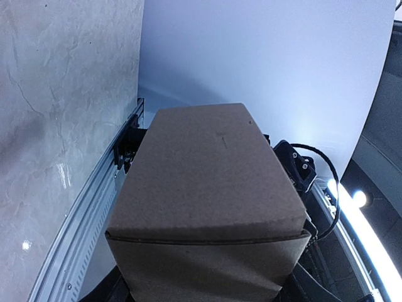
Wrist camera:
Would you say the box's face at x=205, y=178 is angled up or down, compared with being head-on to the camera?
up
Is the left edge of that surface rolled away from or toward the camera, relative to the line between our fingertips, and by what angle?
1 degree away from the camera
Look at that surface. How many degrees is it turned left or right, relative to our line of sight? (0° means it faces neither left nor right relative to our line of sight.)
3 degrees left
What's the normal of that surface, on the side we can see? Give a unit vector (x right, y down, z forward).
(-0.04, -0.85, -0.52)
